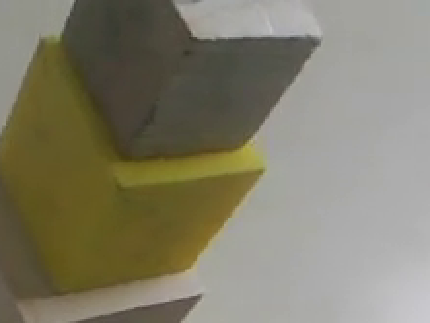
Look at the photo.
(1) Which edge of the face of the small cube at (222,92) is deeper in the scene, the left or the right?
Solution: Right.
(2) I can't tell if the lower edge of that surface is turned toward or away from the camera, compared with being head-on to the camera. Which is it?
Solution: Away.
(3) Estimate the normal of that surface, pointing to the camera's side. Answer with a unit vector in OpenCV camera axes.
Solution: [0.43, 0.77, -0.47]
